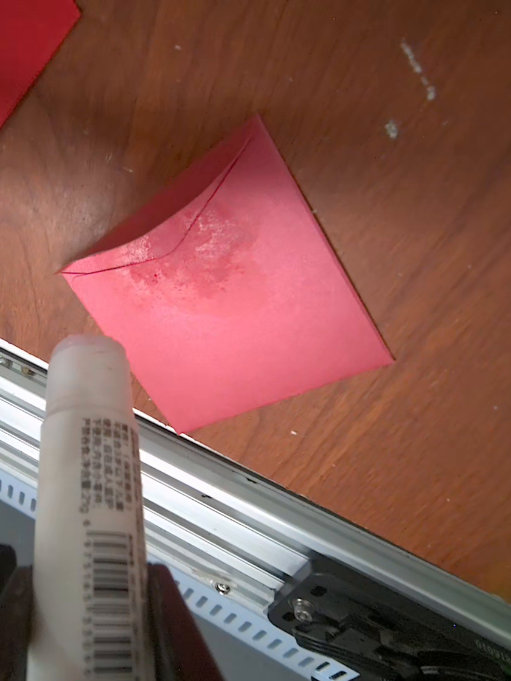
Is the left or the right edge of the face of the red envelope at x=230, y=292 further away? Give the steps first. Normal (right, down, forward): [-0.09, 0.50, -0.86]
Result: Left
